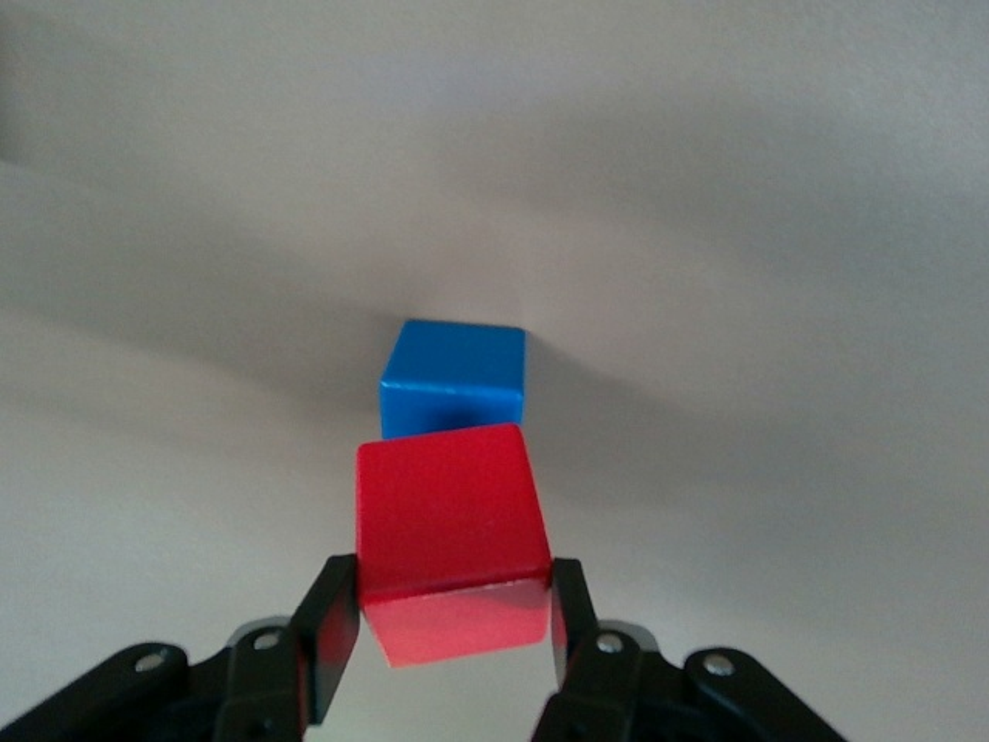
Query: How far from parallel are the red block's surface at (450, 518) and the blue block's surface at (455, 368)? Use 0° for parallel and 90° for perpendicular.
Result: 7°
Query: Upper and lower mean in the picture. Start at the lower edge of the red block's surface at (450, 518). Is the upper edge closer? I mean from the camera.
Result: no
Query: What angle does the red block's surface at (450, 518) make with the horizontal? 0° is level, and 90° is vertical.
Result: 82°
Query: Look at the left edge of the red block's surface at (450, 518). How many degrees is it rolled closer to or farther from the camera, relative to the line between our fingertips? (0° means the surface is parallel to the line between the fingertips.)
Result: farther by 1°
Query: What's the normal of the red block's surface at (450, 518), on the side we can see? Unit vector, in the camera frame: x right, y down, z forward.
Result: x=-0.02, y=-0.77, z=-0.63
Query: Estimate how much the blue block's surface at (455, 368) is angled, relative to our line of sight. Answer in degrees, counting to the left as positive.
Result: -3
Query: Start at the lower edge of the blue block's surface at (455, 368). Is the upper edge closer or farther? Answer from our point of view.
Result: farther
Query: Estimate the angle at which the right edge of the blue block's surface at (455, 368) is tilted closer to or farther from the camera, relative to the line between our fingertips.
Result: farther by 4°
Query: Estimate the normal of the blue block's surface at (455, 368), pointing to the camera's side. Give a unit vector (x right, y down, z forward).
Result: x=0.07, y=-0.83, z=-0.56
